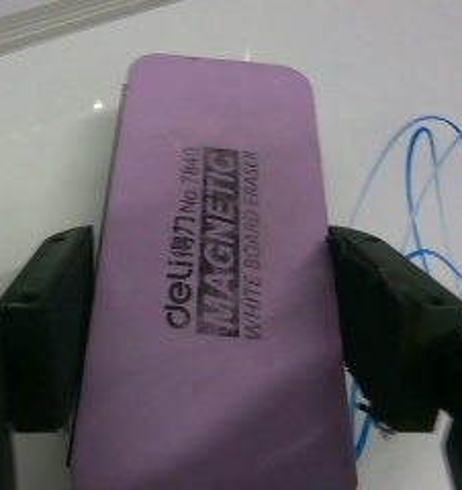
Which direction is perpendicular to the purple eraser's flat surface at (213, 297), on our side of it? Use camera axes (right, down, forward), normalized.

x=0.19, y=-0.38, z=-0.91

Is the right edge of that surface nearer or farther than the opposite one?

Farther

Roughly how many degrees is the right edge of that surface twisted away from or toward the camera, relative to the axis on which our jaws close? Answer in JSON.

{"direction": "away", "degrees": 3}

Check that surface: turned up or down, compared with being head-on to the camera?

Up

